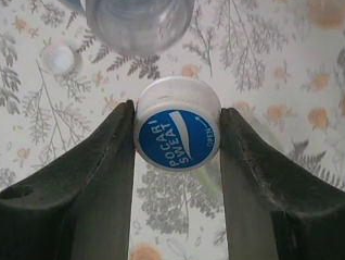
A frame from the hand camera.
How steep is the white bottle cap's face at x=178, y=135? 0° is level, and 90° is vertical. 46 deg
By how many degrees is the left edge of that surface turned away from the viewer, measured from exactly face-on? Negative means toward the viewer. 1
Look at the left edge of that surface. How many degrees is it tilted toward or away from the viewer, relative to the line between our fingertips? 0 deg
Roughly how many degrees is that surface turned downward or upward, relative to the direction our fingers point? 21 deg upward
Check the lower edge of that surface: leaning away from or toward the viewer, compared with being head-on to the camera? Away from the viewer
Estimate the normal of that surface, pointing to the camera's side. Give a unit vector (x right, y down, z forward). x=-0.03, y=0.61, z=-0.79
